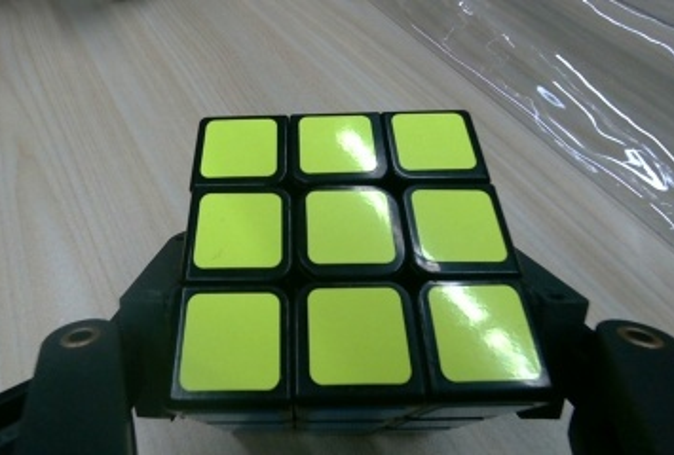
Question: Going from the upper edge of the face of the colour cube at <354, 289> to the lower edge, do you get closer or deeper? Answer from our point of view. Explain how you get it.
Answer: Normal (right, down, forward): (0.04, -0.50, -0.87)
Result: Closer

